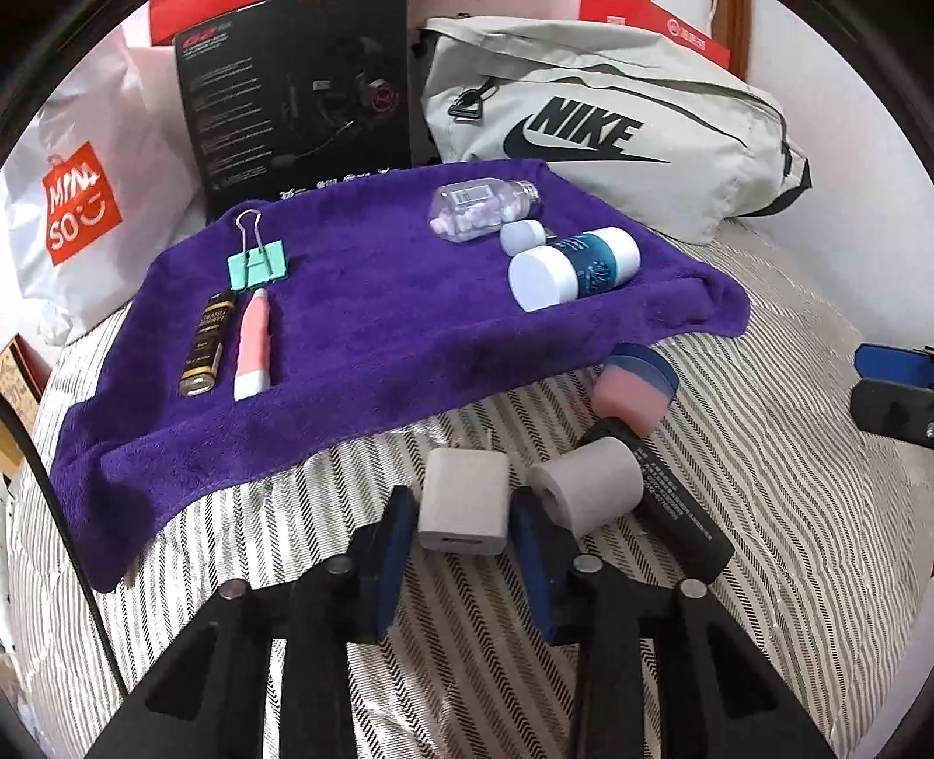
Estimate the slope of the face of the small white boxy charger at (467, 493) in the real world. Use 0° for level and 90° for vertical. 1 deg
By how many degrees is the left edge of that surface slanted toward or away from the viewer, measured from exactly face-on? toward by 1 deg
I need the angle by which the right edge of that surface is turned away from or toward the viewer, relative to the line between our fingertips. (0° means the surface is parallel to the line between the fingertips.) 0 deg
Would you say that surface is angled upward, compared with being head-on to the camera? yes
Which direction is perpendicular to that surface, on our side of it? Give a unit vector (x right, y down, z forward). (0.02, -0.63, -0.78)
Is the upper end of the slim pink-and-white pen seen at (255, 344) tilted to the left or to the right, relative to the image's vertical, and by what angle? right by 3 deg
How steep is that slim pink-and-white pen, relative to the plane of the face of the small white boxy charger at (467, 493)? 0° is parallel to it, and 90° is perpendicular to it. 0 deg
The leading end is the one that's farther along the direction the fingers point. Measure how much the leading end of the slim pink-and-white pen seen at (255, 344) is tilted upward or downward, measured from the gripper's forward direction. up by 40 deg
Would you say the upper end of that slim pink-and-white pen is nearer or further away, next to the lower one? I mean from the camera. further away
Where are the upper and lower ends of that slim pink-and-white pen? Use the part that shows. (260, 288) and (253, 400)
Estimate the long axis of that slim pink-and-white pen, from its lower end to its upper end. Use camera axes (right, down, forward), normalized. (-0.36, -0.73, 0.58)
